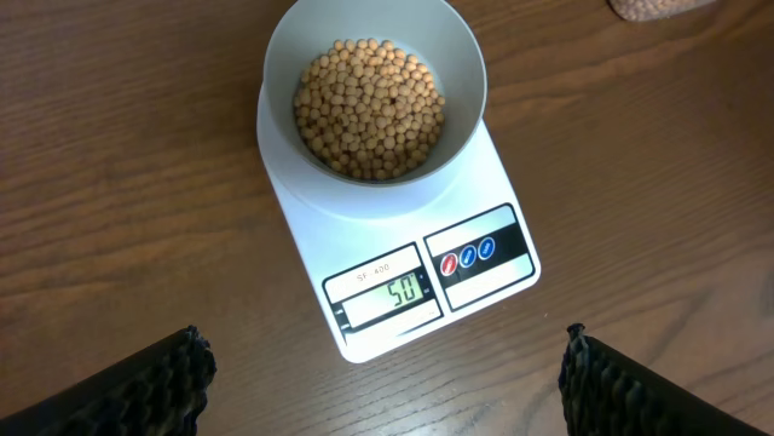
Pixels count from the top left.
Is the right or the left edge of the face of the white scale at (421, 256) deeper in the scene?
right
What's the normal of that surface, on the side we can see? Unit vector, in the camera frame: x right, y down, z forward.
x=0.14, y=-0.01, z=-0.99
